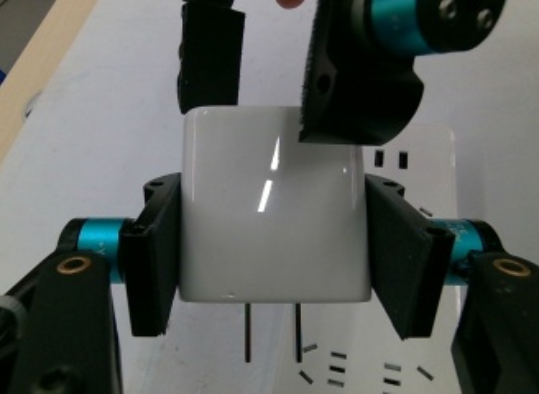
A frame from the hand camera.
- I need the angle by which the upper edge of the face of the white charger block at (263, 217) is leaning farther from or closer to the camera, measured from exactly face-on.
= 3 degrees closer
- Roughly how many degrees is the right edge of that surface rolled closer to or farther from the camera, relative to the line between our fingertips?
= 0 degrees
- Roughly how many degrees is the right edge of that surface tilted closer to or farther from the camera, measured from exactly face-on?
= 4 degrees farther
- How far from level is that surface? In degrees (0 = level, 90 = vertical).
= 29 degrees
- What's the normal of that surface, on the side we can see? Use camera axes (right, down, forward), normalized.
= x=0.09, y=-0.01, z=-1.00
